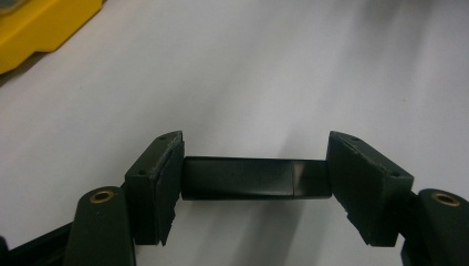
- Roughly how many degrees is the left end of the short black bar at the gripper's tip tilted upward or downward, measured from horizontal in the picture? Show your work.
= Ends: left (x=182, y=179); right (x=330, y=180)
Result: 0 deg
